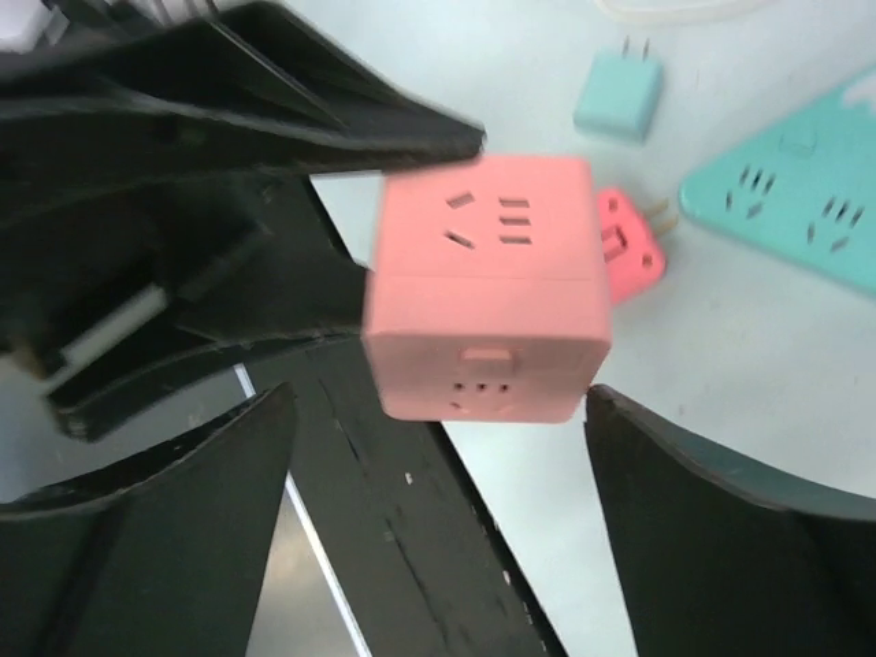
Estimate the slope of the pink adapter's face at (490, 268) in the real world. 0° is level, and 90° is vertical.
33 deg.
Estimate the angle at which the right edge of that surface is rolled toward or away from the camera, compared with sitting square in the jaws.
Away by 1 deg.
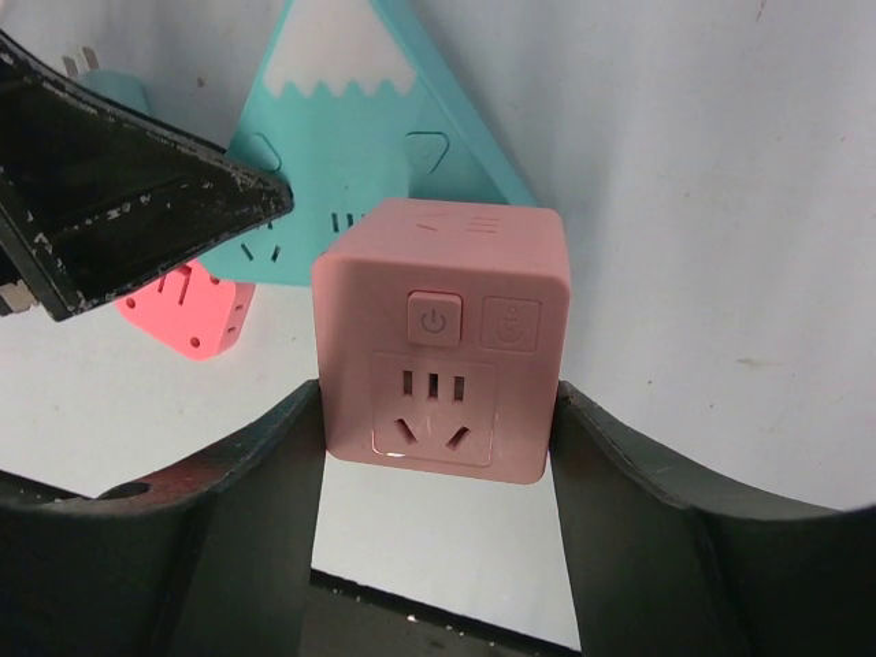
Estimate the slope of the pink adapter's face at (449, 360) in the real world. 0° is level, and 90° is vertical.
10 deg.
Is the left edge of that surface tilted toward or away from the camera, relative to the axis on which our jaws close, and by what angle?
Away by 6 deg.
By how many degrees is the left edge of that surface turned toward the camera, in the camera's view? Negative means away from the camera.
-6
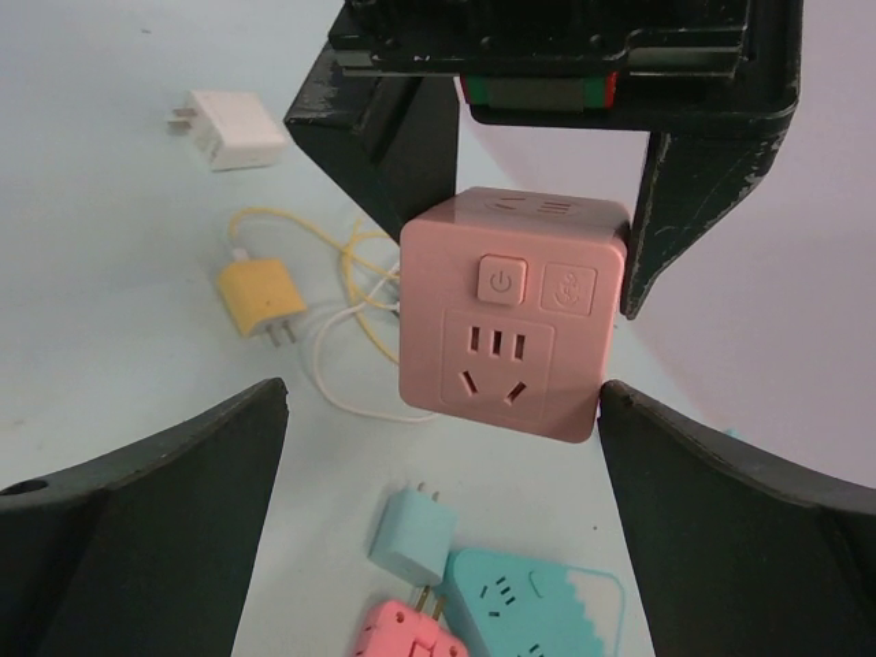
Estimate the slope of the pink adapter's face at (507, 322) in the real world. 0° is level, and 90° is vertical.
81 deg.
